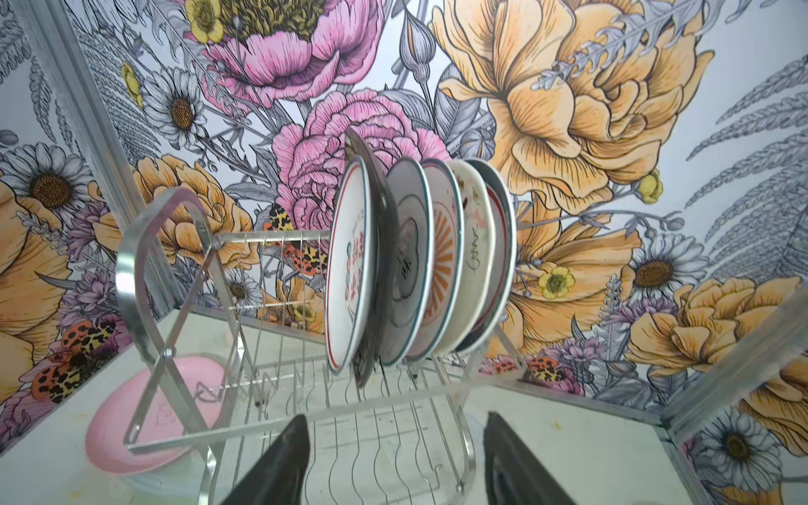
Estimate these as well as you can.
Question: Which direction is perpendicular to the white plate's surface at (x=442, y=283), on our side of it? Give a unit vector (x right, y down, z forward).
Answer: (-0.90, -0.18, -0.39)

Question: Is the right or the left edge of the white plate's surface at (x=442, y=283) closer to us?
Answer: Right

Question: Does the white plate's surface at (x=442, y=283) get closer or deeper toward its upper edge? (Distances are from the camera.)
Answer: Deeper

